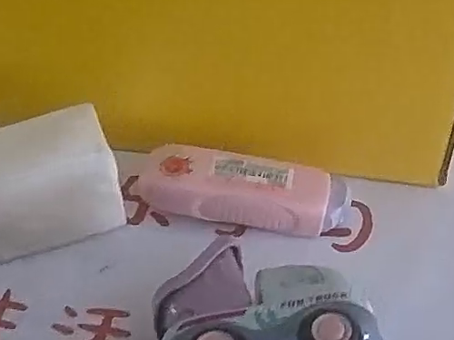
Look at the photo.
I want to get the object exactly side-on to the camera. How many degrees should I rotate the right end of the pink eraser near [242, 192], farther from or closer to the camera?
turn it farther from the camera by 4 degrees
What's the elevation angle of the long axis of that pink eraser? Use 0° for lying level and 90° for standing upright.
6 degrees
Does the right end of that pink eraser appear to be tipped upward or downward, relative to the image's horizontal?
downward
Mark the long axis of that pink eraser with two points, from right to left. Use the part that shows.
[347, 212] and [138, 173]
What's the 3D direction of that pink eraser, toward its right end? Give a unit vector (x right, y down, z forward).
[0.98, 0.18, -0.10]
